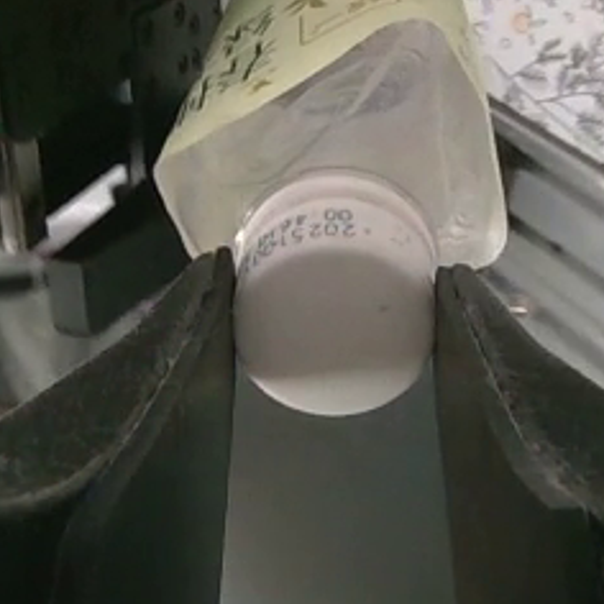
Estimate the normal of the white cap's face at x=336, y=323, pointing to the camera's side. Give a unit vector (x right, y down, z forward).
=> x=-0.04, y=0.44, z=-0.90
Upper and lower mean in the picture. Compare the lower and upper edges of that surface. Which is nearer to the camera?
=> The upper edge
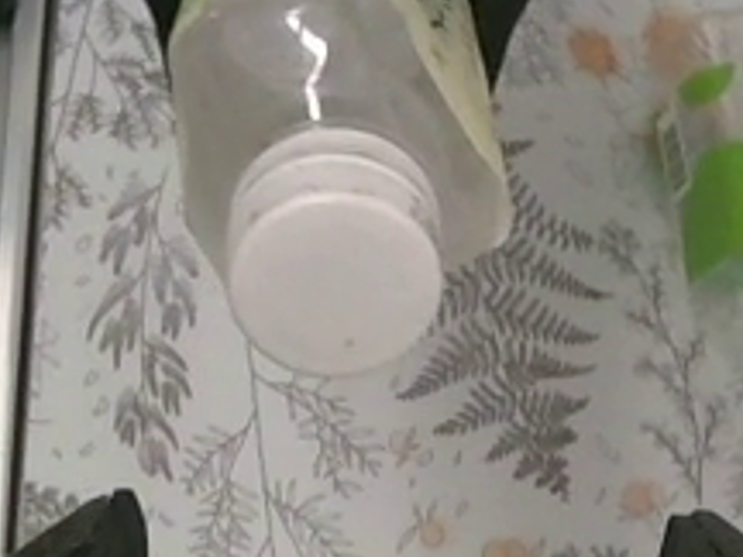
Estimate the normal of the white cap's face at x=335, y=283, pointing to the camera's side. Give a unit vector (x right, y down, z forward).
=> x=0.07, y=0.40, z=-0.91
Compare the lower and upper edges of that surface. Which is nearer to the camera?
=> The upper edge
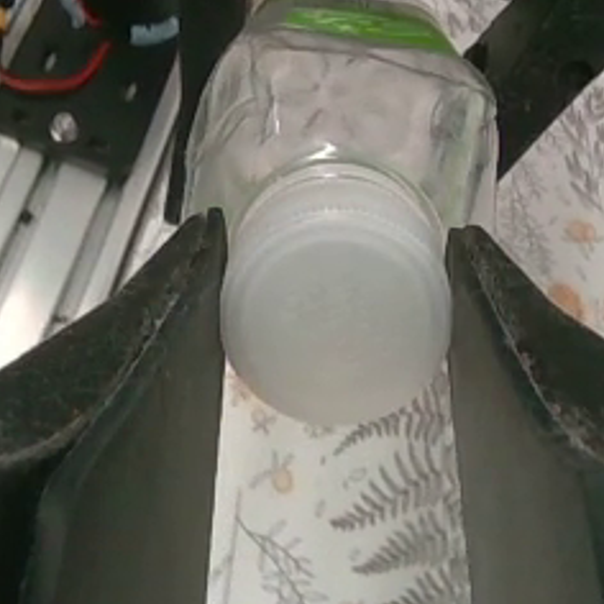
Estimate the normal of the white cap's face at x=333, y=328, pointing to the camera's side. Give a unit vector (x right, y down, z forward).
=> x=0.02, y=0.38, z=-0.93
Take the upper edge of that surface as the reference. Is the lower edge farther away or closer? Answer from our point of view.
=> Farther away
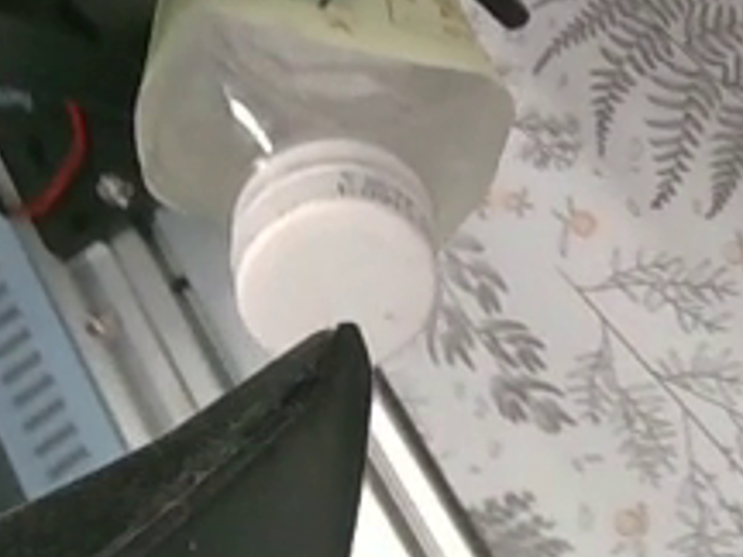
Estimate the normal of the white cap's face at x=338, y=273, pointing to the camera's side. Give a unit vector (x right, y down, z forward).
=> x=0.04, y=0.44, z=-0.90
